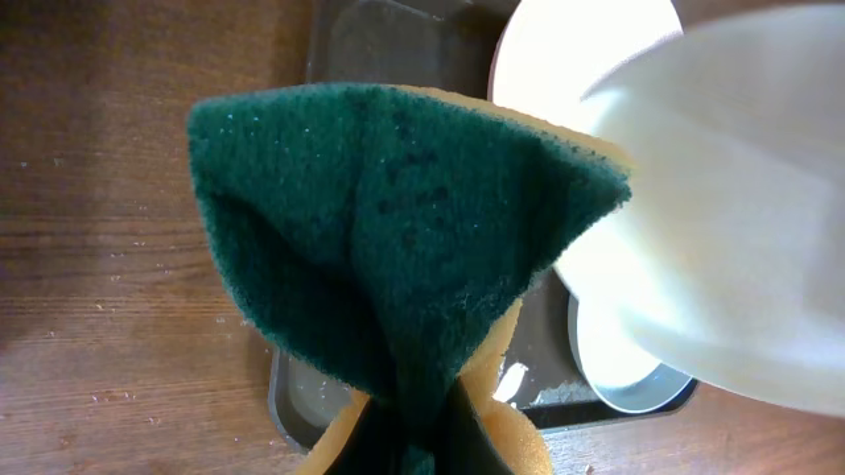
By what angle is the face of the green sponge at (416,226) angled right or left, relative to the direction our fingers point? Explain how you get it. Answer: Normal (right, down, forward): x=-0.04, y=0.03, z=-1.00
Fingers: x=0.01, y=-0.44, z=0.90
Result: left by 2 degrees
